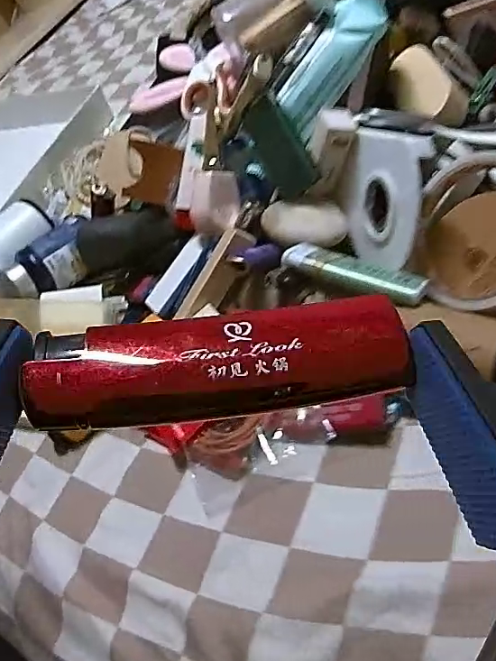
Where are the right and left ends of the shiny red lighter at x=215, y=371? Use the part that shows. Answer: x=409, y=338 and x=19, y=388
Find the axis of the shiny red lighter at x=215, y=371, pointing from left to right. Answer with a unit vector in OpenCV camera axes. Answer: x=0.99, y=-0.14, z=0.09
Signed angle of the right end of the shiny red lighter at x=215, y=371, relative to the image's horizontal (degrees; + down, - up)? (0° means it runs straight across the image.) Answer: -7
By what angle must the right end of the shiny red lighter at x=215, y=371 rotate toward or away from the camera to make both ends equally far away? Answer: turn it 1 degree toward the camera
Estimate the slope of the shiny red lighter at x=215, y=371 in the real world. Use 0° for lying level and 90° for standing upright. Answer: 21 degrees
